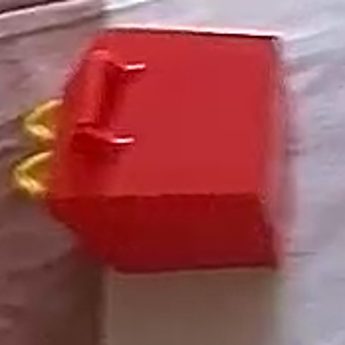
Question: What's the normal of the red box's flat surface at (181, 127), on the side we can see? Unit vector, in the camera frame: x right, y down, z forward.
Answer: [-0.13, -0.48, -0.87]

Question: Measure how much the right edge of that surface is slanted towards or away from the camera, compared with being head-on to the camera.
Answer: Towards by 8 degrees

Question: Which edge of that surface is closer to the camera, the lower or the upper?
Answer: Lower

